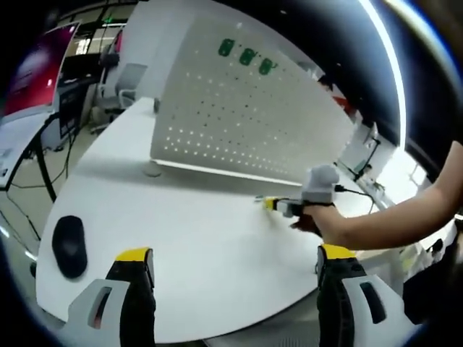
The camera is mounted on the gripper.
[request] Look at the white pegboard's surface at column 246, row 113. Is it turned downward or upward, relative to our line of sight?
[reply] Downward
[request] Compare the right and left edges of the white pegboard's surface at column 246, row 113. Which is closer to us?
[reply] The left edge
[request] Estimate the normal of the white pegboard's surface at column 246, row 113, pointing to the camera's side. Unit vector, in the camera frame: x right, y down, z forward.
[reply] [0.30, 0.60, -0.74]
